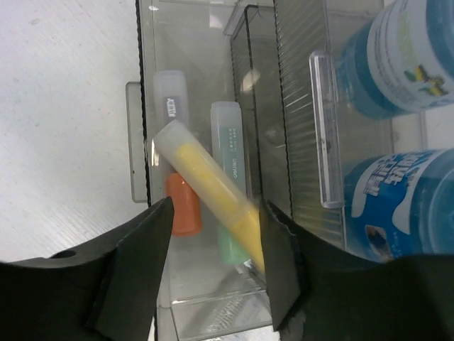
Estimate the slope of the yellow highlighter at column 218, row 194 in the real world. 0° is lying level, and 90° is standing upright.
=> 11°
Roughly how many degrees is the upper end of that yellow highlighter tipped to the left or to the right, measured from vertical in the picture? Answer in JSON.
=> {"direction": "left", "degrees": 39}
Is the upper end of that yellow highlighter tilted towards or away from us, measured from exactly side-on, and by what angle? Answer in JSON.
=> {"direction": "away", "degrees": 2}
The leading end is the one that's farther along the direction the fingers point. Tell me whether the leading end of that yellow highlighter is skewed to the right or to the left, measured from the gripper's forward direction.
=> left
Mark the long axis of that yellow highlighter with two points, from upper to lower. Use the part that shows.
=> column 164, row 126 and column 273, row 262
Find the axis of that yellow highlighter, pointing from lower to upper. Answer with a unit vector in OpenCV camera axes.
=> [-0.63, -0.77, 0.08]
